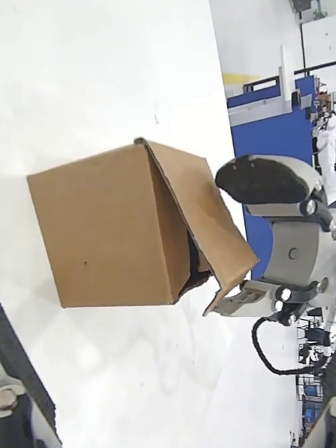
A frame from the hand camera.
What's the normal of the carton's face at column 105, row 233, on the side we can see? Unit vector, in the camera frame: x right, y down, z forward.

(-0.37, 0.09, -0.93)

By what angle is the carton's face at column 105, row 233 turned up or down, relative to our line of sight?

Down by 9°.

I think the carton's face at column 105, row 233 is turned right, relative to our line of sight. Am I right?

No.

